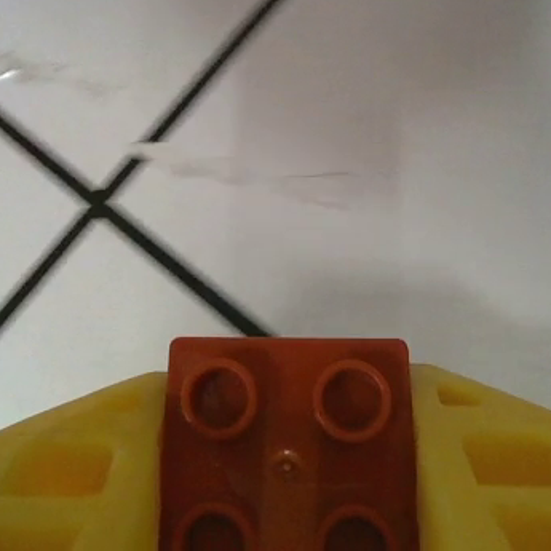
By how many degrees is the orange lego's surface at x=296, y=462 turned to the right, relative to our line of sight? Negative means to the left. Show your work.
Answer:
Normal (right, down, forward): [-0.04, -0.20, -0.98]
Result: -1
